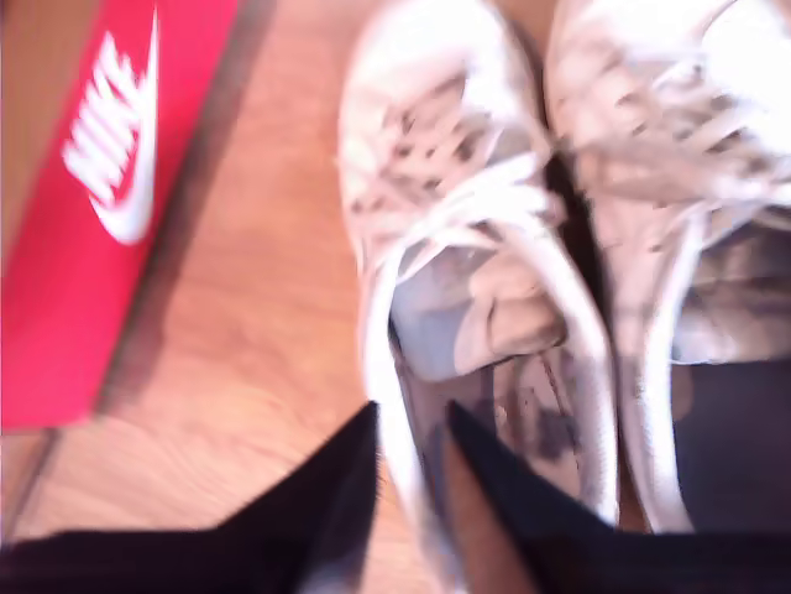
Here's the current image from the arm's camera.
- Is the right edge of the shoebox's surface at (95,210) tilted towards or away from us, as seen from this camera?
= Away.
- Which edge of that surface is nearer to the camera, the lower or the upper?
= Upper.
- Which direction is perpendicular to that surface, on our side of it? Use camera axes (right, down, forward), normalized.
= [0.88, 0.34, -0.32]
